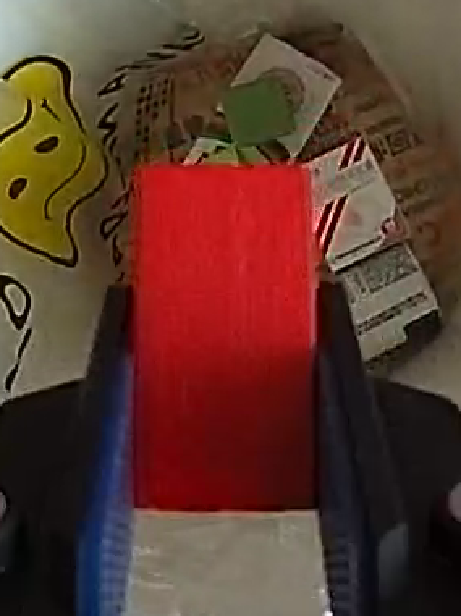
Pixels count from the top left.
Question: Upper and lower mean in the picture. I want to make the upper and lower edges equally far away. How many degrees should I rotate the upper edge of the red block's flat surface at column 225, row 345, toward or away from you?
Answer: 0°

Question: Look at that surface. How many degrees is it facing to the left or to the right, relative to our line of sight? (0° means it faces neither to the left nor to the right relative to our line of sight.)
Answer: to the left by 1°

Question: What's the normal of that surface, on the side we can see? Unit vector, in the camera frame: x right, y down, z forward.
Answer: x=-0.02, y=-0.03, z=-1.00

